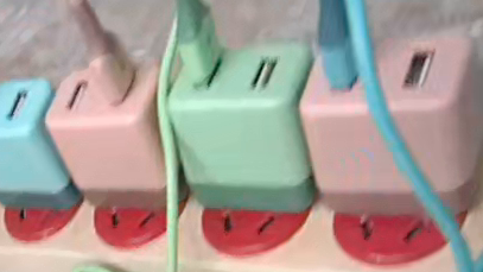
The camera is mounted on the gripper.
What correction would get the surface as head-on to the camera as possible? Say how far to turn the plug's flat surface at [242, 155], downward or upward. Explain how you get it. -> Normal (right, down, forward): x=-0.24, y=0.68, z=-0.69
Result: turn it upward by 46 degrees
